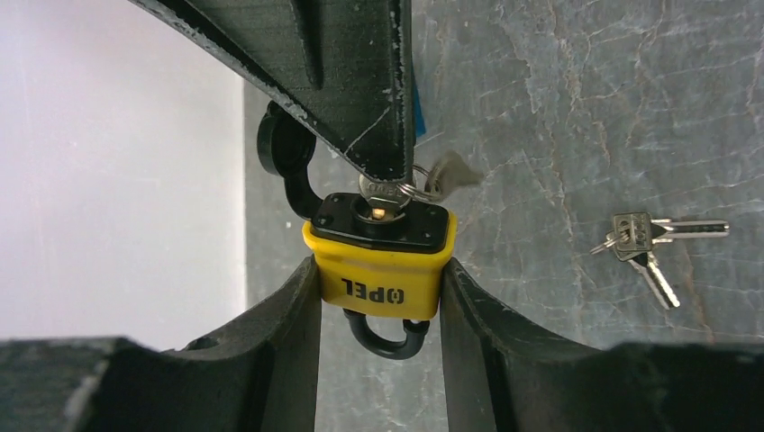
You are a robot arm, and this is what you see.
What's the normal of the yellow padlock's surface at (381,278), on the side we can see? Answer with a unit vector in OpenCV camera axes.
(-0.23, 0.63, -0.74)

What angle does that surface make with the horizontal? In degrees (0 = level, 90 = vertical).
47°.

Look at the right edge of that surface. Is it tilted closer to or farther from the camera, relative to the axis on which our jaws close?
Closer.

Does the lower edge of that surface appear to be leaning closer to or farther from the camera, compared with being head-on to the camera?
Farther.

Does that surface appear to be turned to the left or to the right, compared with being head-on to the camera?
Left.

